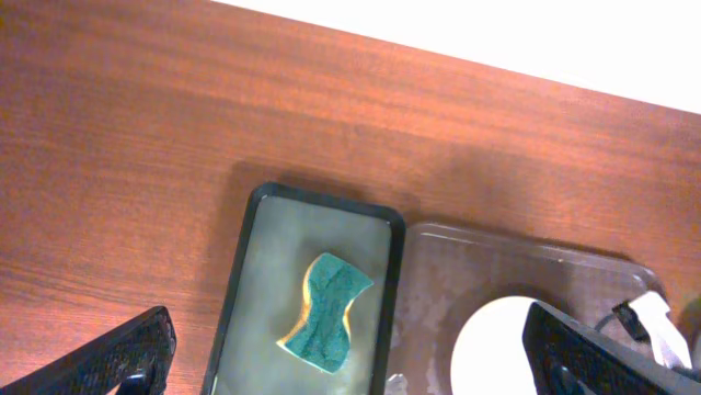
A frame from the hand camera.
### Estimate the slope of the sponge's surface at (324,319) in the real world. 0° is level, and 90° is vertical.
3°.

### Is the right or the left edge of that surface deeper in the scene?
The right edge.

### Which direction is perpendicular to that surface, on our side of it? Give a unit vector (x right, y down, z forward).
(0.24, -0.26, -0.94)

